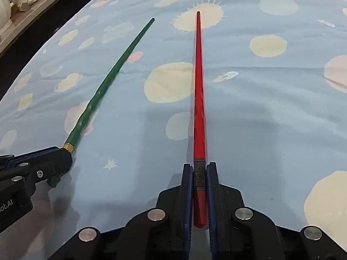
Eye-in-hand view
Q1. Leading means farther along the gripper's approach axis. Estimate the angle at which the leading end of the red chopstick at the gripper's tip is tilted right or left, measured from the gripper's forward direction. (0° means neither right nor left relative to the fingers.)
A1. left by 1°

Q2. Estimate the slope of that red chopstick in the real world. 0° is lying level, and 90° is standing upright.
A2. 4°

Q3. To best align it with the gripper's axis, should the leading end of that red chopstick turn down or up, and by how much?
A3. turn it down by 34°

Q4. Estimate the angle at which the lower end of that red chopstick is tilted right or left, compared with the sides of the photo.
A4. right by 1°

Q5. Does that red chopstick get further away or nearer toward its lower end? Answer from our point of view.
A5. nearer

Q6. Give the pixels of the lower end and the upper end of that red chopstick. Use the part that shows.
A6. (200, 227) and (198, 11)

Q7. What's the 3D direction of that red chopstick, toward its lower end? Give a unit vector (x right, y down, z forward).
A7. x=-0.06, y=0.79, z=-0.60

